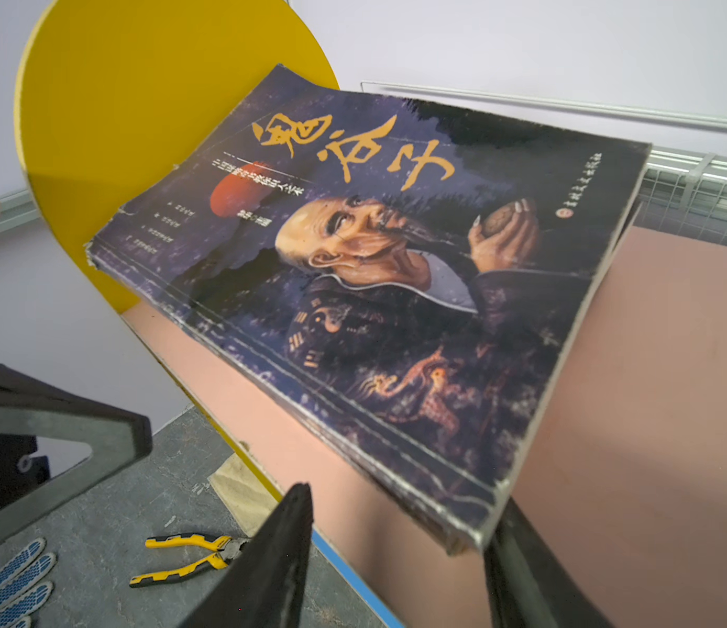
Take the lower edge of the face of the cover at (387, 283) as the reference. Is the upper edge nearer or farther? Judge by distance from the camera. Farther.
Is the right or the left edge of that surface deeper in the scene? The left edge.
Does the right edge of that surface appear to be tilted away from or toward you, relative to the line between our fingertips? Toward me.
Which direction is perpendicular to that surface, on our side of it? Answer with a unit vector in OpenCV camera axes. [-0.27, -0.56, -0.78]
